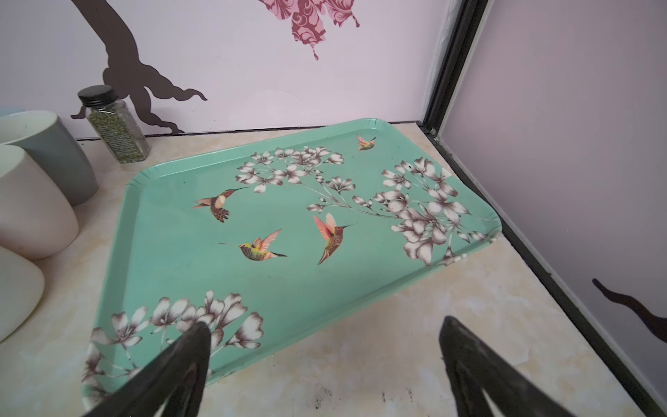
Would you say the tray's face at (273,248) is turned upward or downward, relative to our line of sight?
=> Up.
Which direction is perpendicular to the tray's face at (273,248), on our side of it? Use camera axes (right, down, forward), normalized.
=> [0.04, -0.68, -0.73]
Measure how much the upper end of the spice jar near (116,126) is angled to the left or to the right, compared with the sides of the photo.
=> Left by 32°.
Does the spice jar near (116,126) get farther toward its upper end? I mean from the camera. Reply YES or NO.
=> NO
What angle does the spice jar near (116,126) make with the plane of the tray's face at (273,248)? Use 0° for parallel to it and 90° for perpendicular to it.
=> 88°.
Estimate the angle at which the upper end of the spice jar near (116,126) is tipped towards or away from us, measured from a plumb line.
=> Away by 3°.
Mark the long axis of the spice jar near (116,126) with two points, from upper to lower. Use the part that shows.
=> (91,86) and (138,162)
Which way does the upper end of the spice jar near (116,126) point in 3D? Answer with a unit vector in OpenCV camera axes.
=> [0.02, -0.70, -0.72]
